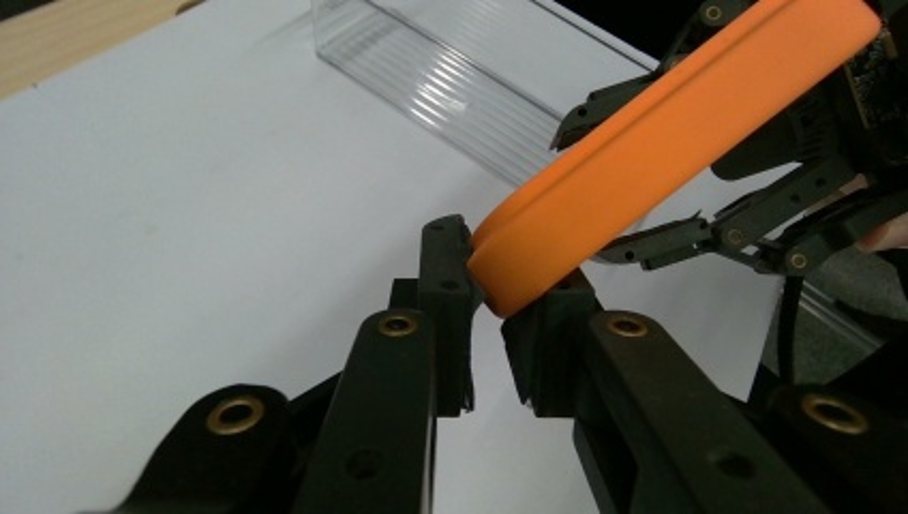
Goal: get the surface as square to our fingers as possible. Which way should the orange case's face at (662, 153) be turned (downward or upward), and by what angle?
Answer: Turn it downward by 9°.
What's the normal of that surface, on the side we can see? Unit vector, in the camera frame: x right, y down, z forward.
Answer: [-0.08, 0.16, -0.98]
